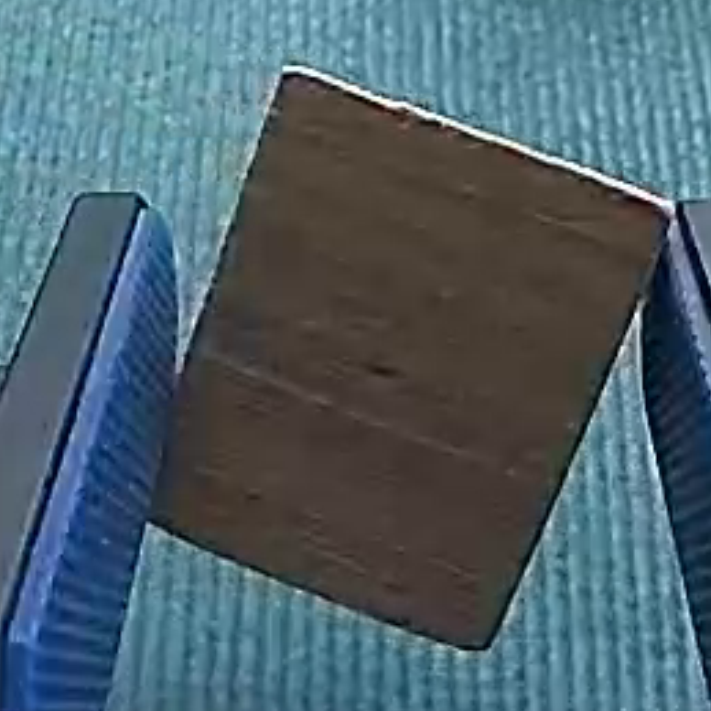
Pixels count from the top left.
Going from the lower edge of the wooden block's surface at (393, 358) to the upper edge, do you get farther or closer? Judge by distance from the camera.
closer

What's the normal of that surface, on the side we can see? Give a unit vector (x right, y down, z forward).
(-0.21, 0.30, -0.93)

